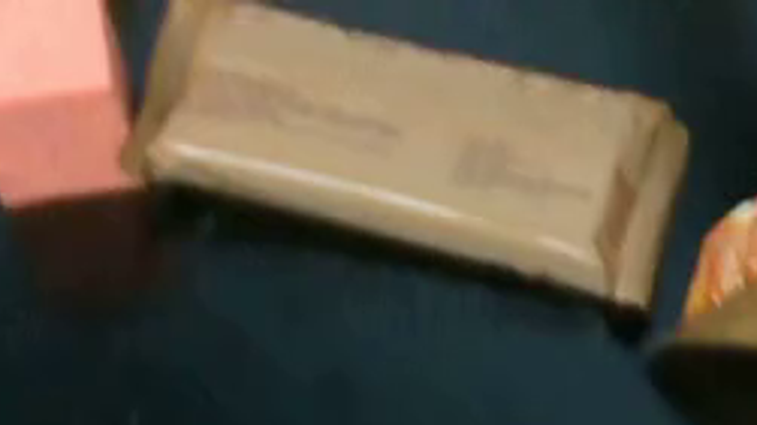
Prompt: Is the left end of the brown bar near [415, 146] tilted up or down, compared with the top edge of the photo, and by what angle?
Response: 13 degrees up

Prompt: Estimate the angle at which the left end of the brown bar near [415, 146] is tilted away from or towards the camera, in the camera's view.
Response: 14 degrees away

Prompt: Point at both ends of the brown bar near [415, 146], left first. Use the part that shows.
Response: [131, 81] and [678, 208]

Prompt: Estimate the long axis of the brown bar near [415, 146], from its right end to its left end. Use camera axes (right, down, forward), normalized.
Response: (-0.95, -0.18, 0.24)

